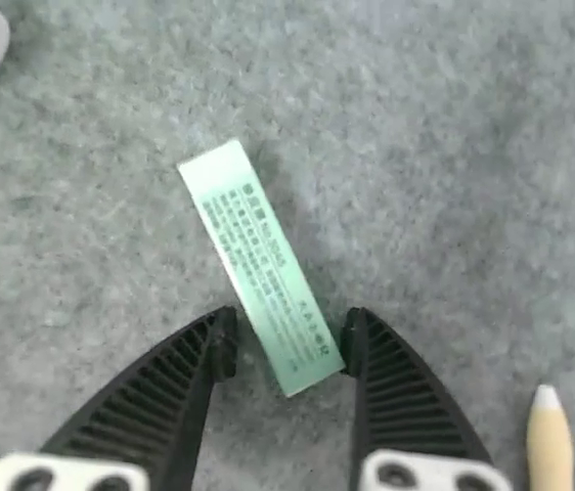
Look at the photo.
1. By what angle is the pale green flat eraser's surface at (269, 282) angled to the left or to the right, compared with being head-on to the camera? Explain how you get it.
Normal (right, down, forward): [0.13, 0.01, -0.99]
Result: Right by 5°
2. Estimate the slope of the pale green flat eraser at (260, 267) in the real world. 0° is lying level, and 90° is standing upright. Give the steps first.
Ends: upper (204, 152); lower (317, 383)
Axis, lower to upper (right, down, forward): [-0.43, -0.90, -0.06]
Up: [0.15, -0.03, -0.99]
Result: 1°
